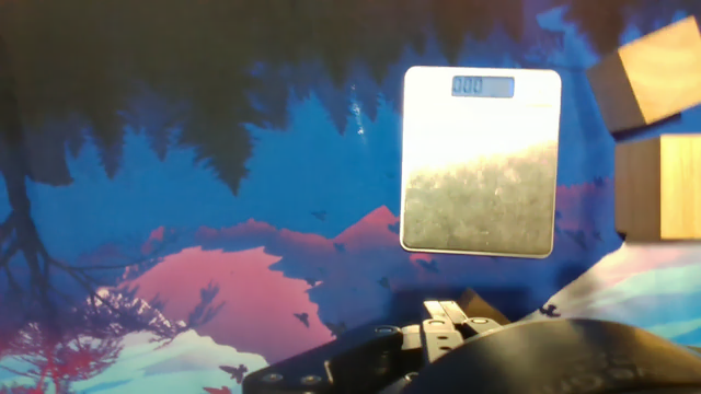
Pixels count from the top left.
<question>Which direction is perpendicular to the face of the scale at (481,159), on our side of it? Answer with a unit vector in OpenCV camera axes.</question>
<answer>x=-0.05, y=0.02, z=-1.00</answer>
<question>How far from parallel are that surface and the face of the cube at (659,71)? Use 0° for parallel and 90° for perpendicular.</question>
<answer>3 degrees</answer>
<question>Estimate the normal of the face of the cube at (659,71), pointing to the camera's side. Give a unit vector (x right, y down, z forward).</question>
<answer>x=-0.10, y=0.05, z=-0.99</answer>
